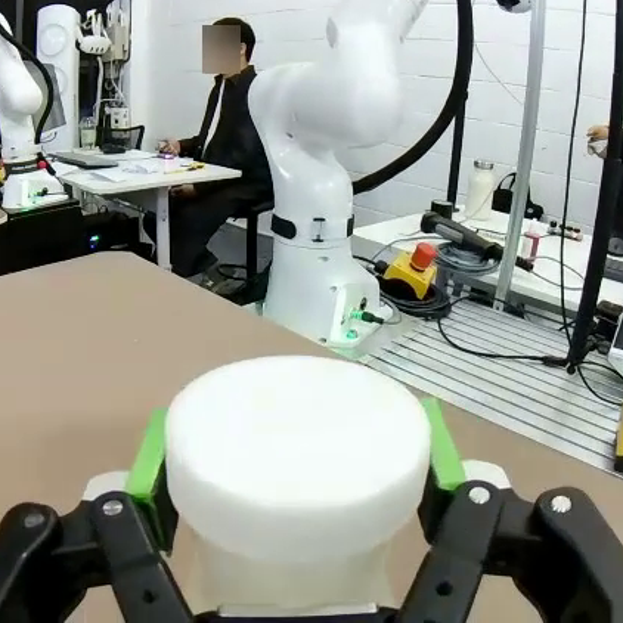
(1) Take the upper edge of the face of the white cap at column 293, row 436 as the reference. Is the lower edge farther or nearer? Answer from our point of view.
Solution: Nearer.
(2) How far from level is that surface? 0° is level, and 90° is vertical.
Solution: 5°.
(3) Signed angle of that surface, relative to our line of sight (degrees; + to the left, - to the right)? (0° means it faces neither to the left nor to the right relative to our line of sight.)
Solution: 5
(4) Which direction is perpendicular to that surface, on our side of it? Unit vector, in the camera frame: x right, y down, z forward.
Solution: x=-0.04, y=-0.90, z=-0.43
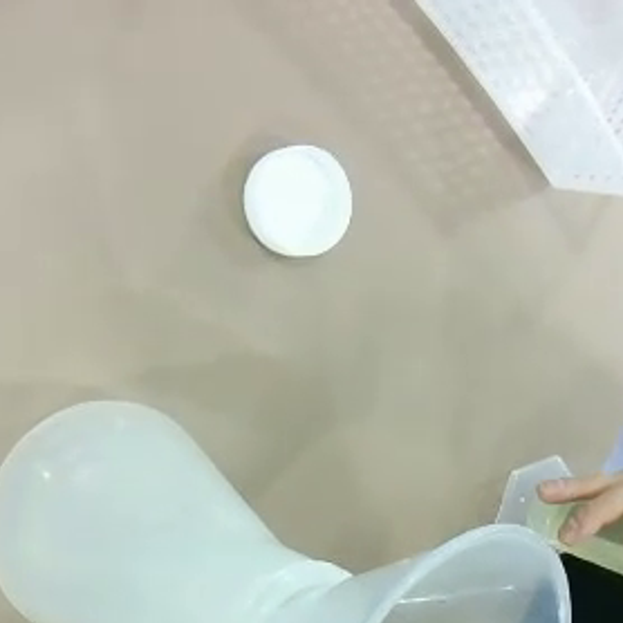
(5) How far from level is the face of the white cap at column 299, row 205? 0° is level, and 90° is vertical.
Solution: 3°.
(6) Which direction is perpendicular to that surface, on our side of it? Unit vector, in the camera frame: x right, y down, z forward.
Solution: x=0.54, y=0.04, z=-0.84
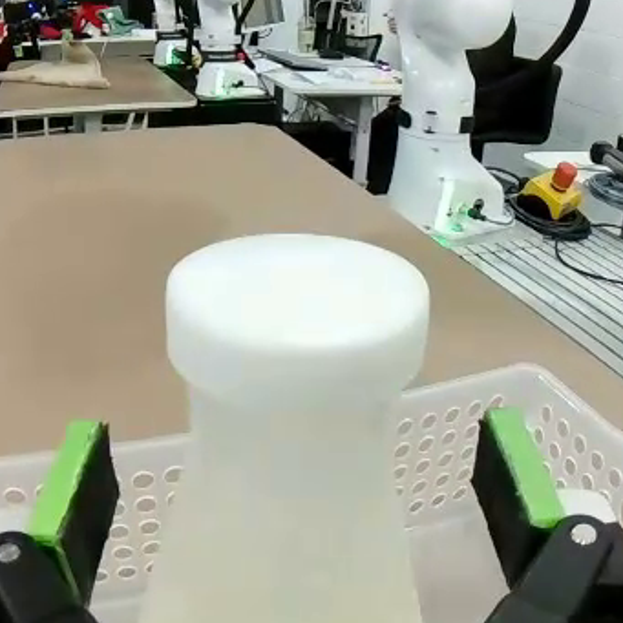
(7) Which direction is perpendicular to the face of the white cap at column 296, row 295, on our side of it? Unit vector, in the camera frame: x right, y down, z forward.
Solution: x=0.07, y=-0.86, z=-0.51
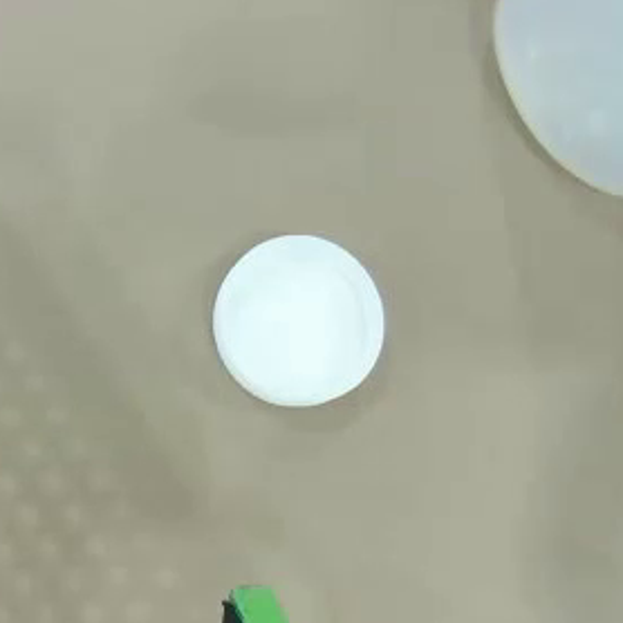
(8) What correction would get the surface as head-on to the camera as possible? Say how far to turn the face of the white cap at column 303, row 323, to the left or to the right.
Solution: Turn it 20° left.
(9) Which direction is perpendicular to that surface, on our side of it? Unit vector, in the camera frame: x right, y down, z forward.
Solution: x=0.34, y=-0.25, z=-0.91
